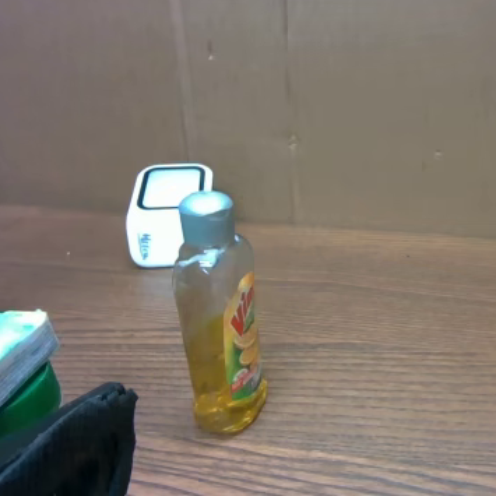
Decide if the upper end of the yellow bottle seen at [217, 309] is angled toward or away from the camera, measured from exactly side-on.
Toward
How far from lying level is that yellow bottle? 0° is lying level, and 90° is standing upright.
85°
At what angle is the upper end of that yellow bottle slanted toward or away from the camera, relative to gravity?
5° away
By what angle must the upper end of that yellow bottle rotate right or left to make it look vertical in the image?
Turn it 7° right
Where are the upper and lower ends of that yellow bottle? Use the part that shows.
[202, 191] and [233, 432]
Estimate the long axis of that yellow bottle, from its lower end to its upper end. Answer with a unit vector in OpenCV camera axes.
(-0.09, -0.93, -0.35)
